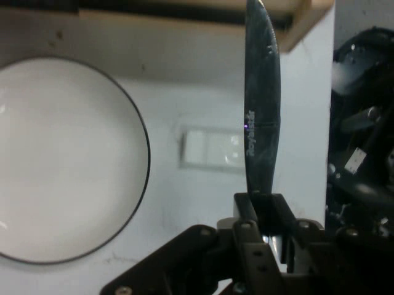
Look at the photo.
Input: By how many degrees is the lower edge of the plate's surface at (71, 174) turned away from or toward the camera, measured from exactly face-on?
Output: 0°
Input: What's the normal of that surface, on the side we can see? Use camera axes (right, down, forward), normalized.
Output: [0.06, -0.07, -1.00]
